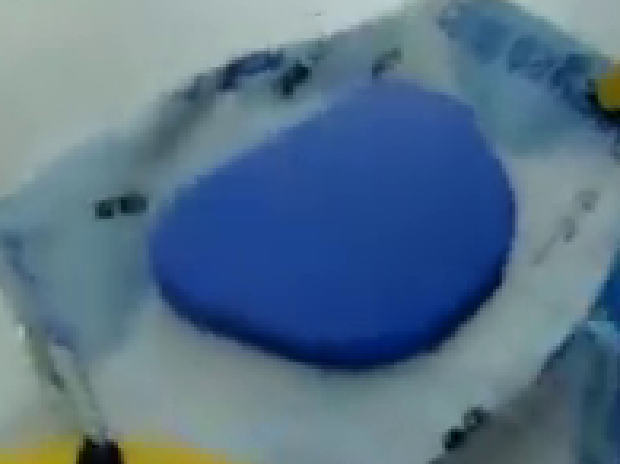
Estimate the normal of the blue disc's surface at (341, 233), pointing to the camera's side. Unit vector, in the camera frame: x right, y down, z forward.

(0.22, -0.65, -0.72)

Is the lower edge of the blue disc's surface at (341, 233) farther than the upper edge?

no

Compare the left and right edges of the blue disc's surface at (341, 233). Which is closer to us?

left

